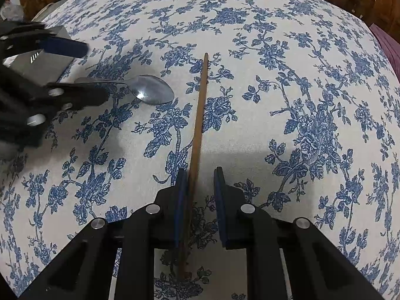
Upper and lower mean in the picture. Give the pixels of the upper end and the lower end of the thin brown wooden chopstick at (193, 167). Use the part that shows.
(207, 53) and (180, 280)

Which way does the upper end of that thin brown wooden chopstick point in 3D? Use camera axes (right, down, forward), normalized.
[0.10, -0.93, 0.35]

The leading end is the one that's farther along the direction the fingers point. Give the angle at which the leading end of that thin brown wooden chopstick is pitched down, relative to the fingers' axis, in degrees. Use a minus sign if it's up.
-49

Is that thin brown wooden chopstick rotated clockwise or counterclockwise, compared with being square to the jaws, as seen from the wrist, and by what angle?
Clockwise by 8 deg.

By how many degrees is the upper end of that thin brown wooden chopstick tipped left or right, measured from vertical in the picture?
Right by 7 deg.

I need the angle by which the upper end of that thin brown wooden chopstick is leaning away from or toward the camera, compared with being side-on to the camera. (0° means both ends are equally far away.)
Away by 23 deg.

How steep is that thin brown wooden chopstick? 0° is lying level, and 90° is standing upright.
0 deg.

